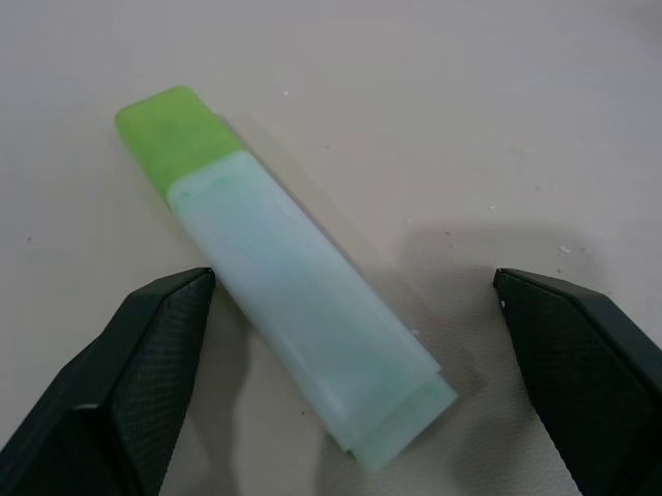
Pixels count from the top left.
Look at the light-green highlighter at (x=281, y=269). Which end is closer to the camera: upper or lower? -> Lower
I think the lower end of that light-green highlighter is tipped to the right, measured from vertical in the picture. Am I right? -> Yep
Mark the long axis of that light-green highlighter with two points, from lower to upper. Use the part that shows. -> (x=416, y=436) and (x=143, y=95)
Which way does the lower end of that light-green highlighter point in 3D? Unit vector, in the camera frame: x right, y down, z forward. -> [0.62, 0.71, -0.35]
